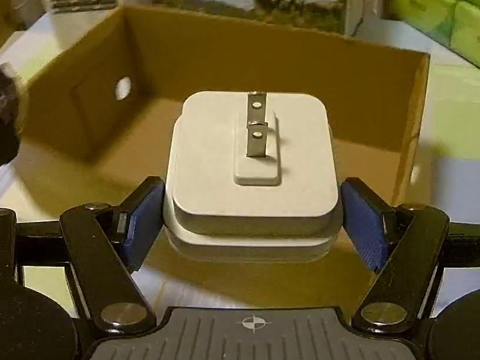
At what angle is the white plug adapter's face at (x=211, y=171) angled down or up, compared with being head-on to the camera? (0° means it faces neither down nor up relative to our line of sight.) 38 degrees up
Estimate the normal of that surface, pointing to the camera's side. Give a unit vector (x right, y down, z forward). (-0.02, -0.59, -0.81)
